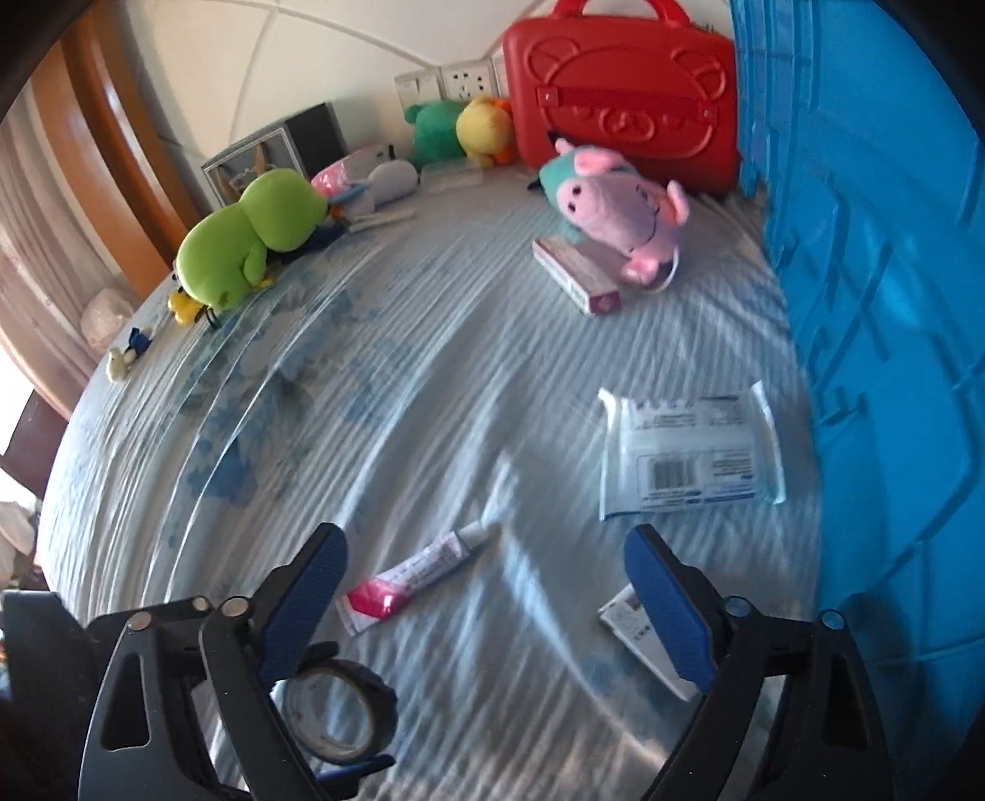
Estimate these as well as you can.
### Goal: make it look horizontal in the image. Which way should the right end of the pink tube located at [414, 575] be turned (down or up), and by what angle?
turn it 34° down

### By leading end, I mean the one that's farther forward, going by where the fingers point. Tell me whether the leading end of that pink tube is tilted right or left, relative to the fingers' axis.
right

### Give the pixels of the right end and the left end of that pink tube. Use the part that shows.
[485, 526] and [341, 621]

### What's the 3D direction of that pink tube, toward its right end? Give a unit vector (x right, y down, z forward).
[0.80, -0.57, 0.18]

